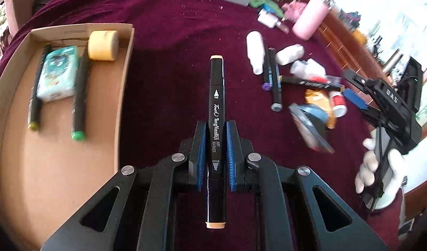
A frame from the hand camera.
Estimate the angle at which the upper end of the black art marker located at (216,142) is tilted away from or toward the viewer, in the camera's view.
17 degrees away from the viewer
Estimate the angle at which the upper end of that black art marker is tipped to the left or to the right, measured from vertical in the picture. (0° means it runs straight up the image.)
1 degree to the right
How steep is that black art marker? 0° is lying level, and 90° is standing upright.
5 degrees
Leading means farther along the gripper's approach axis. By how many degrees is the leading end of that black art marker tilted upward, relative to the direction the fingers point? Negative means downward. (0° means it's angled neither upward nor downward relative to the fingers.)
42
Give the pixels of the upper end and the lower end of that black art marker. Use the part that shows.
(218,55) and (214,228)
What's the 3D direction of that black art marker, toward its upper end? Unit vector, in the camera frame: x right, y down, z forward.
(0.03, -0.95, 0.32)
